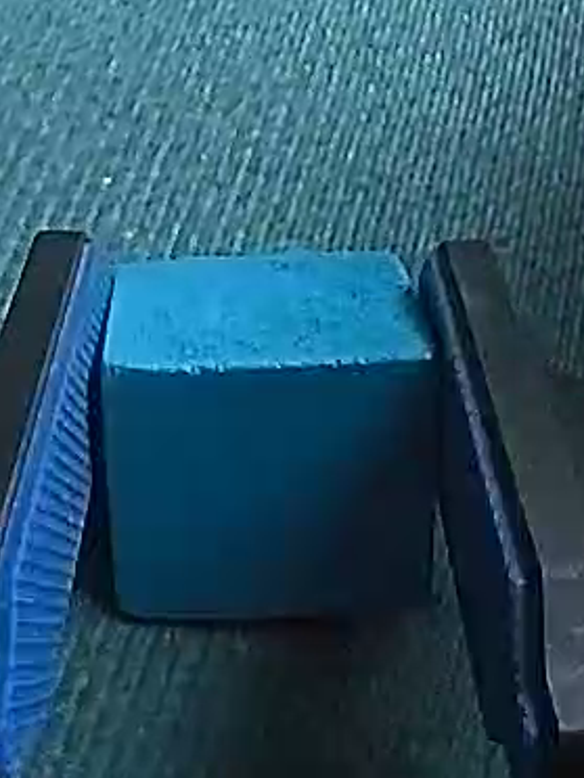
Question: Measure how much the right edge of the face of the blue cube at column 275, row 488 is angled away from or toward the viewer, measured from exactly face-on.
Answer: 2 degrees away

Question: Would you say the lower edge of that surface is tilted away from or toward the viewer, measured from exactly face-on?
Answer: away

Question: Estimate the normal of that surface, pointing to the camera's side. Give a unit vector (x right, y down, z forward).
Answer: x=0.05, y=0.47, z=-0.88

